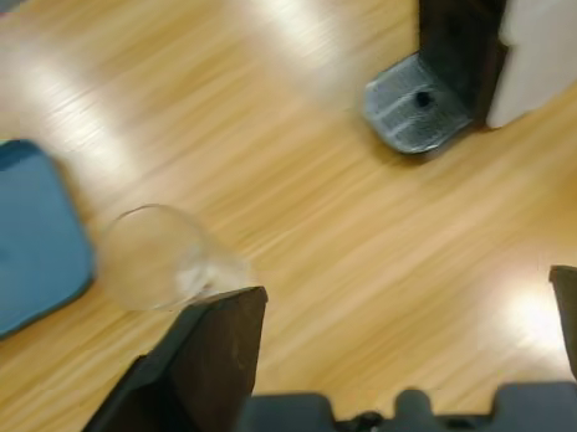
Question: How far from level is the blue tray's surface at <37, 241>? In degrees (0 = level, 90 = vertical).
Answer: 0 degrees

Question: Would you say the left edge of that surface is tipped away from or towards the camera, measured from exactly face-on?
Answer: Away from the camera

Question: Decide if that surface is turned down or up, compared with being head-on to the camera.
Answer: Up

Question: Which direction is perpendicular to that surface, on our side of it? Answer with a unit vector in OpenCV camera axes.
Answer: [-0.26, -0.38, -0.89]

